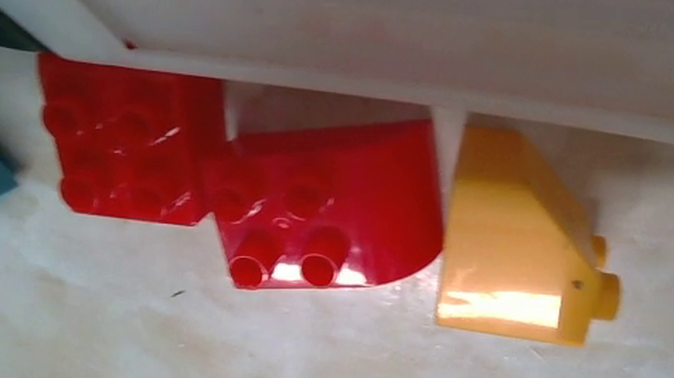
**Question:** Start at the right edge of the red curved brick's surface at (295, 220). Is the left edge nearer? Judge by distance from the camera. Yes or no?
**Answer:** no

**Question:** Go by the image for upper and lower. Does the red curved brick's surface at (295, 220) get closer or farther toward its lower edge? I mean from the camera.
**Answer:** farther

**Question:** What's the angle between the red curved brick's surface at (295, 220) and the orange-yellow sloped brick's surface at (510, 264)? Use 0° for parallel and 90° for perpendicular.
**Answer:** 5 deg

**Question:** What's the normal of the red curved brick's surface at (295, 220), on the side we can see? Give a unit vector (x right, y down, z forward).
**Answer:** [-0.23, 0.30, -0.93]

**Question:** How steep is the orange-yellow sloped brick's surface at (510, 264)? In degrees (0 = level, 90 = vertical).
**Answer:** 0 deg

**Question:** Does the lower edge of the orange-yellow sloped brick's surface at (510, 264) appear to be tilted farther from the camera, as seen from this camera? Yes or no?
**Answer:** yes

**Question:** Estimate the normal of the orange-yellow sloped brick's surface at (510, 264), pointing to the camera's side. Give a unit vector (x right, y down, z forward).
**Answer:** [-0.26, 0.38, -0.89]

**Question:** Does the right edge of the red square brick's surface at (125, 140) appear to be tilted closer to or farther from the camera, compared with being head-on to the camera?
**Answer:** closer

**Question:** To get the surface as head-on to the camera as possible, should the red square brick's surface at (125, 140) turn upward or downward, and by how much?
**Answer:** turn it up by 20 deg

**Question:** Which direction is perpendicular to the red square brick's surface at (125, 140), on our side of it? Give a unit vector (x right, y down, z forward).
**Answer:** [-0.27, 0.35, -0.90]

